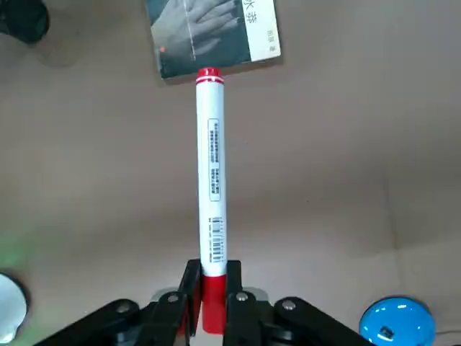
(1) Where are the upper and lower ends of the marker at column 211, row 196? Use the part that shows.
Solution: column 208, row 67 and column 215, row 333
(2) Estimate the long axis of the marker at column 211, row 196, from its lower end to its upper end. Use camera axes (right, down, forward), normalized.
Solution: x=-0.03, y=-1.00, z=0.07
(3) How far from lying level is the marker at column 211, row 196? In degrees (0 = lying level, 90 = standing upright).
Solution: 14°
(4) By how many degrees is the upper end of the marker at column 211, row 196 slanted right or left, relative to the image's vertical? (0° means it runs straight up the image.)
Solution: 1° left
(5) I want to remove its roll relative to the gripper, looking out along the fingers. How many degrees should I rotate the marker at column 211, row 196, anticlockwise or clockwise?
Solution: turn it 1° clockwise
